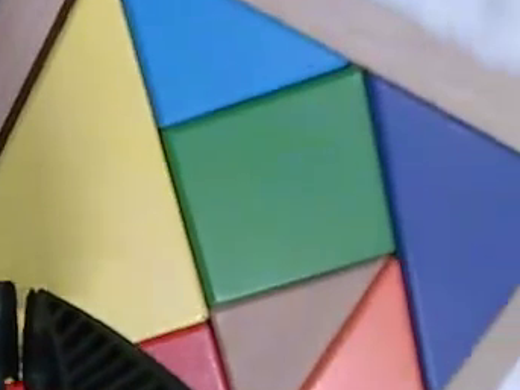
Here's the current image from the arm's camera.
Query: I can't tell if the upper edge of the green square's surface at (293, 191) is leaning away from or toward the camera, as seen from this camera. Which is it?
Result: Toward.
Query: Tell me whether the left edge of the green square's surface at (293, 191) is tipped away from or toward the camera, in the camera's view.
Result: Toward.
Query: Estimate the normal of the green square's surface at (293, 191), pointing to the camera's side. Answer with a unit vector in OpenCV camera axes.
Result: (0.29, 0.21, -0.94)
